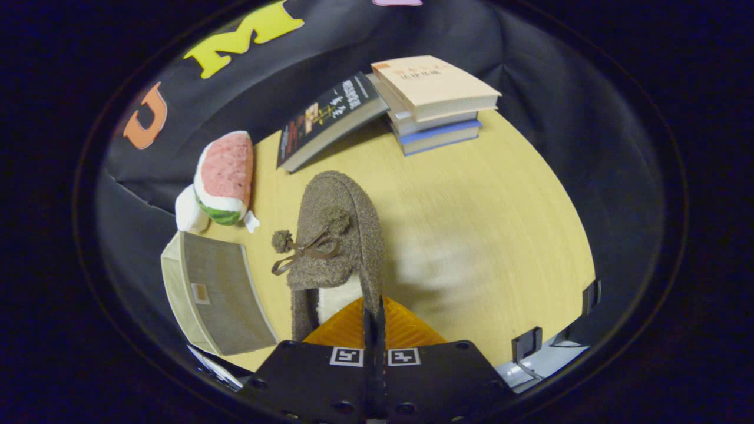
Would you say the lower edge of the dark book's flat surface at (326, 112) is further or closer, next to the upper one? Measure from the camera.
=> closer
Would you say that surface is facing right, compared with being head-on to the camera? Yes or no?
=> no
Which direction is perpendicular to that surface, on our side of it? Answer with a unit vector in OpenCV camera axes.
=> [-0.50, -0.18, -0.85]
